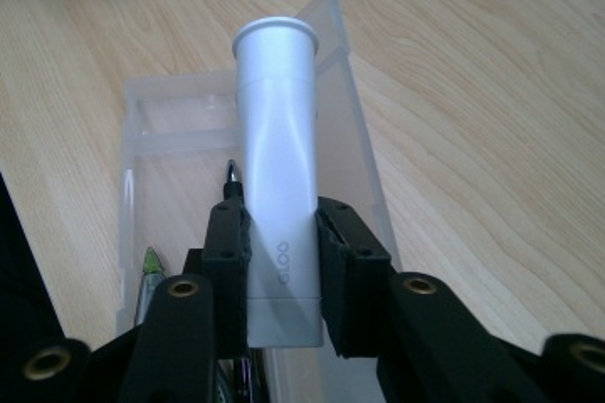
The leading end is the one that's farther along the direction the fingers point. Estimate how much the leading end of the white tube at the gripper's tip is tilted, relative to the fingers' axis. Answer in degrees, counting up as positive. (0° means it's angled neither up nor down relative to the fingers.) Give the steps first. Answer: Ends: upper <272, 17>; lower <291, 347>
Axis, lower to upper (right, down, forward): [-0.06, -0.99, 0.13]
Fingers: [-0.14, -0.31, 0.94]
Result: 64
